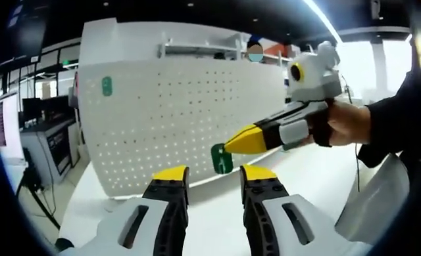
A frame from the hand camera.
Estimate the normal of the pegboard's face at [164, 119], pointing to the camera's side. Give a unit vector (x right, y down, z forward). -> [0.46, 0.23, -0.86]
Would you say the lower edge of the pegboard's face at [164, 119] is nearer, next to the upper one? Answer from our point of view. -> No.
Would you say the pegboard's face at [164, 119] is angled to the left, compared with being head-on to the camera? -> No.
